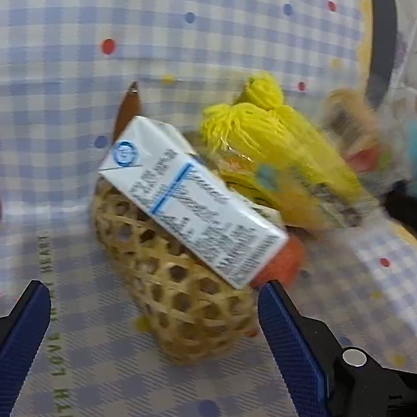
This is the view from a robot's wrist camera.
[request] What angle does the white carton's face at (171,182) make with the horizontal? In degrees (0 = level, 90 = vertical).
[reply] 62°
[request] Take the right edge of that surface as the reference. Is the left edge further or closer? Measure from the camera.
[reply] Further
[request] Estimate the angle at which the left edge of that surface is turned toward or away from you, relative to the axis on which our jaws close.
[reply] 21° away
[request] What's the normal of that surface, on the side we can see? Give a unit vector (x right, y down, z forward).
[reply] (-0.19, 0.12, -0.97)
